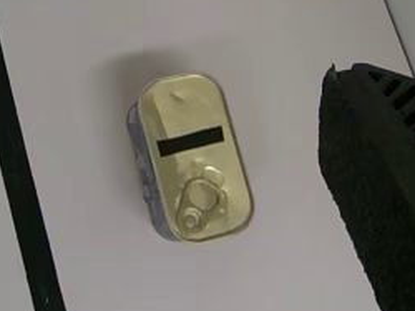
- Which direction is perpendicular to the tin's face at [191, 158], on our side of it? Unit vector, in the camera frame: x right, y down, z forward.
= [0.30, -0.13, -0.94]
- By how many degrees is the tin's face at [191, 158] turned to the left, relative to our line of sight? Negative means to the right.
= -16
